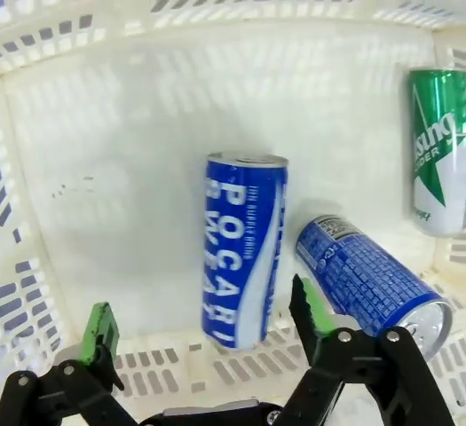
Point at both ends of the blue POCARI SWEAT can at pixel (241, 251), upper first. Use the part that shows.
(247, 153) and (230, 348)
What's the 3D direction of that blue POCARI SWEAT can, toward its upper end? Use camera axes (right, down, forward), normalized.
x=0.06, y=-0.96, z=-0.28
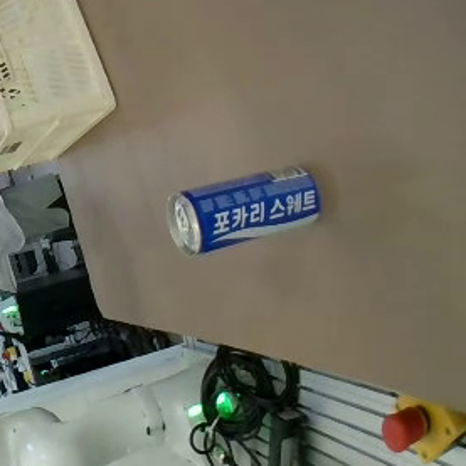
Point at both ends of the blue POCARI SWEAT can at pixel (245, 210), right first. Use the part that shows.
(318, 191) and (170, 231)
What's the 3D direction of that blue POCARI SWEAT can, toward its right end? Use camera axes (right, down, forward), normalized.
x=0.82, y=-0.24, z=0.52
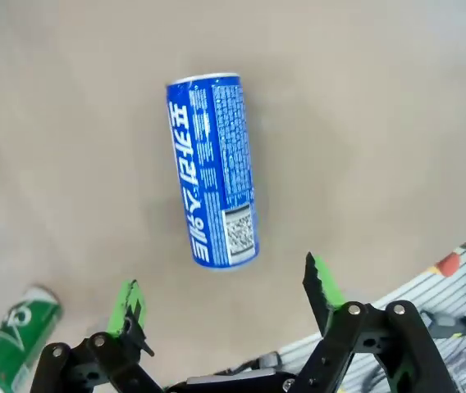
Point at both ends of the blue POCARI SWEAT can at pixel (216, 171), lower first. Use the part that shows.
(224, 269) and (207, 74)
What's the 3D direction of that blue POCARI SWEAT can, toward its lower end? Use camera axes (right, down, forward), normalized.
x=0.07, y=0.96, z=0.28
